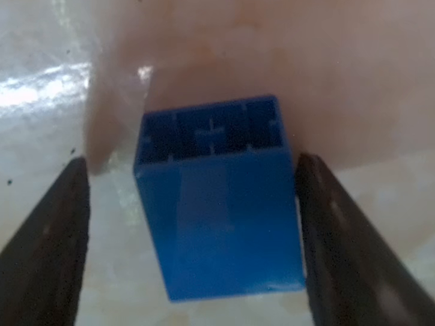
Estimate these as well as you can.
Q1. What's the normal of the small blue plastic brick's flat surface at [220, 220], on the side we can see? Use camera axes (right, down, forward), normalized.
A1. [0.04, 0.66, -0.75]

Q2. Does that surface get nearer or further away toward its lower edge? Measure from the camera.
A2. Further away

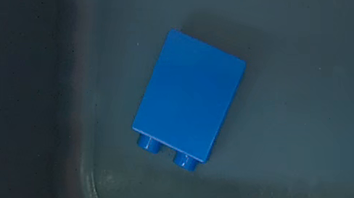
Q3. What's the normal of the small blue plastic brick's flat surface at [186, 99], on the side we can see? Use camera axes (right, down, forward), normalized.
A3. [-0.10, -0.11, -0.99]

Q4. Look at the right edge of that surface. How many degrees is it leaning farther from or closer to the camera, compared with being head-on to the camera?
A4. Closer by 5 deg

